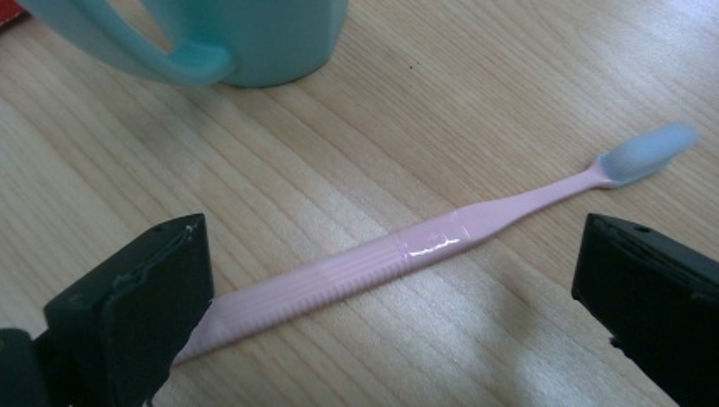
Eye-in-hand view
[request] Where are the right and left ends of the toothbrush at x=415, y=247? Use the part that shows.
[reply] x=698, y=138 and x=169, y=341
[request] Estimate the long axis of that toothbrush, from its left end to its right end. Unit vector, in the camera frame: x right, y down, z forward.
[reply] (0.93, -0.33, 0.14)
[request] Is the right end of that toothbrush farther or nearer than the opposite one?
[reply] farther
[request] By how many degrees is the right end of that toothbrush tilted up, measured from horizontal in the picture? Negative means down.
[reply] 21
